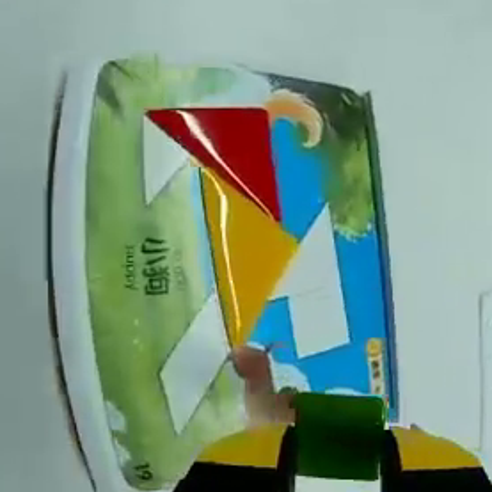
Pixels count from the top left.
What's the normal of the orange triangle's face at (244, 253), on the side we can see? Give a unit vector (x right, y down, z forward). (0.34, -0.09, -0.94)
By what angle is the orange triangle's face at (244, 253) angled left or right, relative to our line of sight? right by 20 degrees
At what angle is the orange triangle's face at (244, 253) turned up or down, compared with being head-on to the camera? up by 5 degrees
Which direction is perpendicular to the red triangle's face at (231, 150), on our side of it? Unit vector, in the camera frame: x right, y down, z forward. (0.34, -0.11, -0.94)
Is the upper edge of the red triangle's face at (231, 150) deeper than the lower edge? yes
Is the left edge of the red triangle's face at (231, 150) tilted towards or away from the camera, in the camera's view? towards the camera
